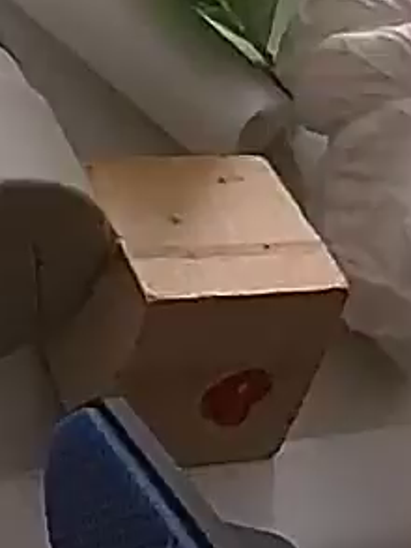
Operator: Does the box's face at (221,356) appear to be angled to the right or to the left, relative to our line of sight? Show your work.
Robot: Normal (right, down, forward): x=0.37, y=0.62, z=-0.69
Result: Right
